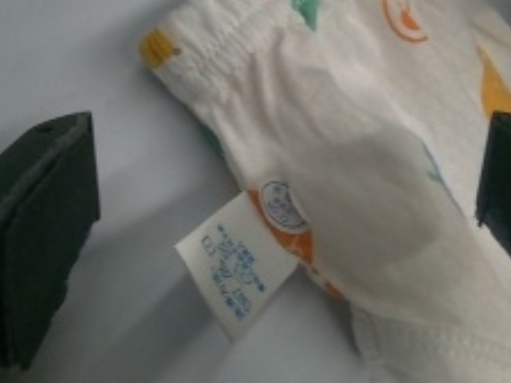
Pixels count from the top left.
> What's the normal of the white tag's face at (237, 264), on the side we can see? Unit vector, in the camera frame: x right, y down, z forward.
x=0.39, y=-0.28, z=-0.88
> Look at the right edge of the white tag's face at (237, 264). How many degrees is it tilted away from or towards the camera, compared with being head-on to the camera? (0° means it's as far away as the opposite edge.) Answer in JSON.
{"direction": "away", "degrees": 21}
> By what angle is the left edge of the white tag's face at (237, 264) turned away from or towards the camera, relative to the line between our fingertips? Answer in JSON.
{"direction": "towards", "degrees": 22}
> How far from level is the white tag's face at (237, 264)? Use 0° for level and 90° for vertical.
3 deg.
